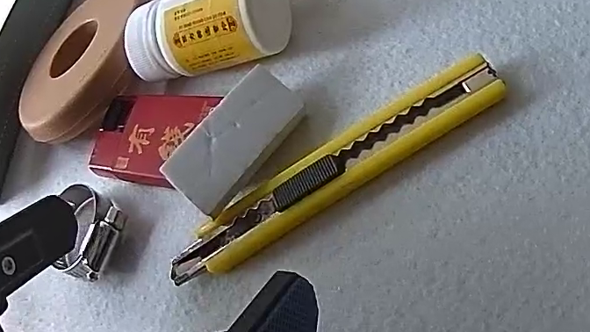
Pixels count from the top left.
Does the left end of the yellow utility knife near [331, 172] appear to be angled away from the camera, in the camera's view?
Yes.
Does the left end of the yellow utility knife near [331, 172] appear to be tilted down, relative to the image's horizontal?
Yes.
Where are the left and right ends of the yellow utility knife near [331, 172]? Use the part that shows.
[171, 279] and [497, 69]
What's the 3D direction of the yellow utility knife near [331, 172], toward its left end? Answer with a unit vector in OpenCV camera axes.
x=-0.83, y=0.53, z=0.19
